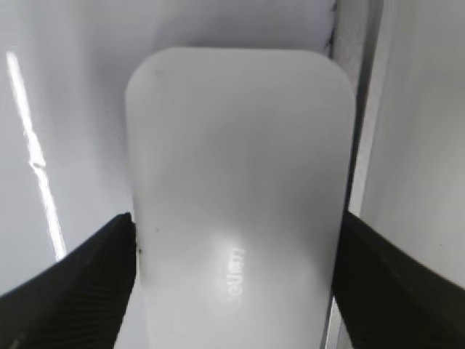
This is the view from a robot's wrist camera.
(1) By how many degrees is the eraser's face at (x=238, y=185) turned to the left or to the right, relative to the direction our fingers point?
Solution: To the left by 2 deg
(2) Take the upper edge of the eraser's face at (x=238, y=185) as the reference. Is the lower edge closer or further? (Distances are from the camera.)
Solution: Further
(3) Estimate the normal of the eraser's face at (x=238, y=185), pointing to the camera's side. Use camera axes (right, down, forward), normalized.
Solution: x=-0.01, y=0.35, z=-0.93
